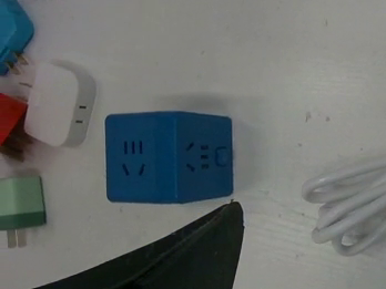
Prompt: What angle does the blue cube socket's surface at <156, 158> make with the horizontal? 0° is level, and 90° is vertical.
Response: 2 degrees

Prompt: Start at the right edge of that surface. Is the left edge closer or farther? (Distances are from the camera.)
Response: Farther

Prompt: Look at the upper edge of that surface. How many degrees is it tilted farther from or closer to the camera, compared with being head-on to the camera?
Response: 0 degrees

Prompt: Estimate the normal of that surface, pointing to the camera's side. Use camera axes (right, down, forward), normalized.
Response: (-0.61, -0.02, -0.79)

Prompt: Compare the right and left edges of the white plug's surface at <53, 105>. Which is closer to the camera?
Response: Right

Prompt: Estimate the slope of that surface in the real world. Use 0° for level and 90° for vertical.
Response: 2 degrees

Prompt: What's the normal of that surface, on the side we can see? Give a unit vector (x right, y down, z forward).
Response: (-0.62, -0.05, -0.78)

